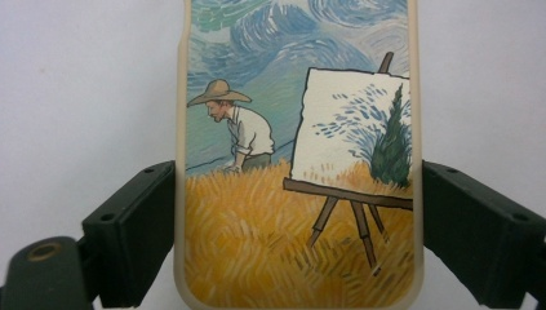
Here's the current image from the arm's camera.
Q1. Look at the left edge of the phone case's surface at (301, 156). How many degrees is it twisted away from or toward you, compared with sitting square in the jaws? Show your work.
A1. Normal (right, down, forward): x=-0.01, y=-0.07, z=-1.00
Line between the fingertips: x=1.00, y=0.00, z=0.00
Result: Away by 1°

